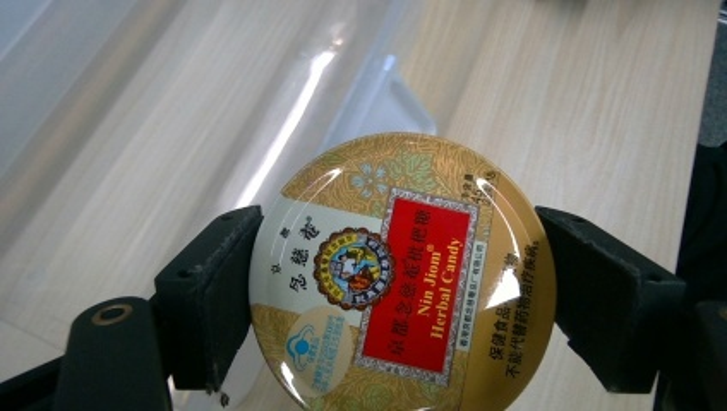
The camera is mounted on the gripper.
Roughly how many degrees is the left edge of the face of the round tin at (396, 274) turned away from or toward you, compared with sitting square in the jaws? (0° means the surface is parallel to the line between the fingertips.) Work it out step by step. Normal (right, down, forward): (-0.02, -0.09, -1.00)
Line between the fingertips: (1.00, 0.00, 0.00)
Result: 1° away
